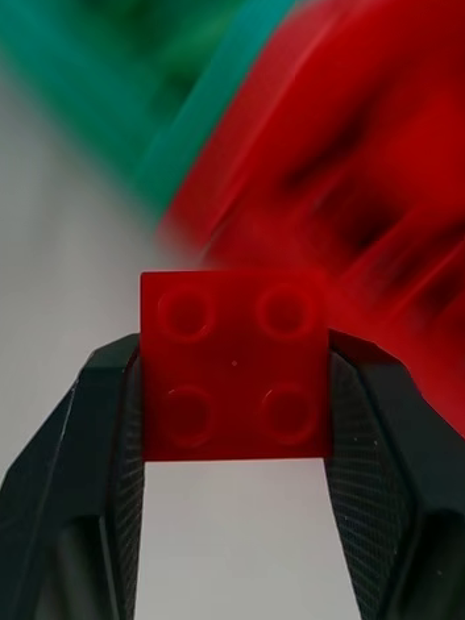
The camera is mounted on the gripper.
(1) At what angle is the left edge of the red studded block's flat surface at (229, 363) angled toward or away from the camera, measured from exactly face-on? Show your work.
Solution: Normal (right, down, forward): (0.06, -0.10, -0.99)
Result: 3° toward
